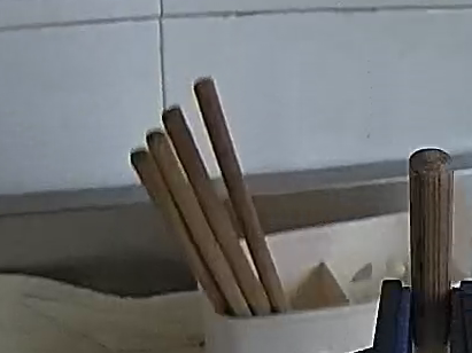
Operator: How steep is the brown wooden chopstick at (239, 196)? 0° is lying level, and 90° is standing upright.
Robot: 75 deg
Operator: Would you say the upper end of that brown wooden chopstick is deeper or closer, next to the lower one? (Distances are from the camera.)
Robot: Closer
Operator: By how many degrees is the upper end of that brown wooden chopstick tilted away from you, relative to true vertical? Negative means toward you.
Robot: -2
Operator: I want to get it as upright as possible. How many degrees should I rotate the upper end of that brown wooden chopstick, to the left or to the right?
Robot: Turn it right by 15 deg
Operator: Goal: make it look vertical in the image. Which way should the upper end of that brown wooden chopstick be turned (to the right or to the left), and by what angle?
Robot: Turn it right by 19 deg
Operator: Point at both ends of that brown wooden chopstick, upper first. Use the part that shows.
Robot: (201, 78) and (282, 312)
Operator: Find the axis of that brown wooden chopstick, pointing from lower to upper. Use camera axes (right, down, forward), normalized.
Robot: (-0.28, -0.84, -0.46)
